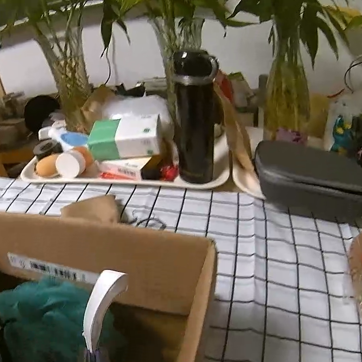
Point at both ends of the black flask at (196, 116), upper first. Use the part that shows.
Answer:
(193, 50) and (194, 183)
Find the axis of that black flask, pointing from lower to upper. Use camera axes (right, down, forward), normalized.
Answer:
x=0.02, y=-0.83, z=-0.56
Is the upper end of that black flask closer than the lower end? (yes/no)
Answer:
yes
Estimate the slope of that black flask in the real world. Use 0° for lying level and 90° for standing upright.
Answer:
87°
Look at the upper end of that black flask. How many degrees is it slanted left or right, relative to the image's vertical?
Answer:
1° left
